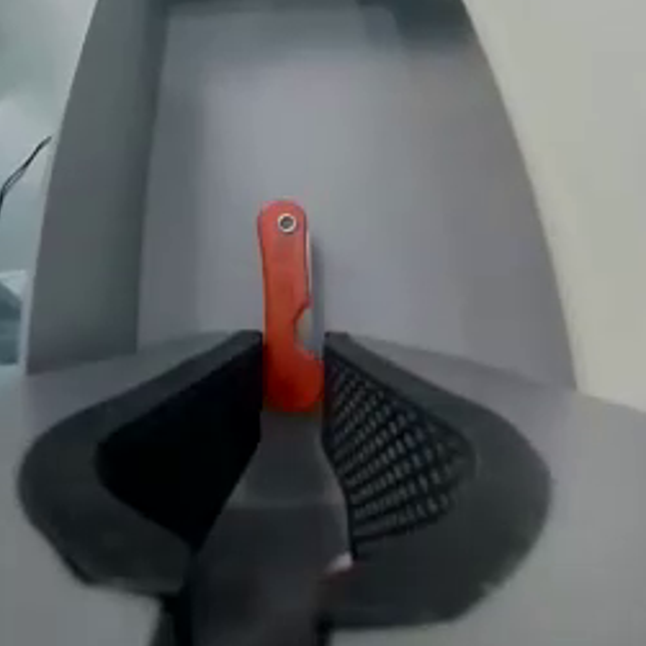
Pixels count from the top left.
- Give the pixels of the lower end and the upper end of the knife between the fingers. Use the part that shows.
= (x=292, y=414) and (x=283, y=201)
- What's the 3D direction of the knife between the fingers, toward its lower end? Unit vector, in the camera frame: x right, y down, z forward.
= x=0.06, y=1.00, z=0.00
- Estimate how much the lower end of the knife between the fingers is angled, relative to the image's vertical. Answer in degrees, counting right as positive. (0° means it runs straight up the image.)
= 2
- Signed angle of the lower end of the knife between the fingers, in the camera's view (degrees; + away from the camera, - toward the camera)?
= -3
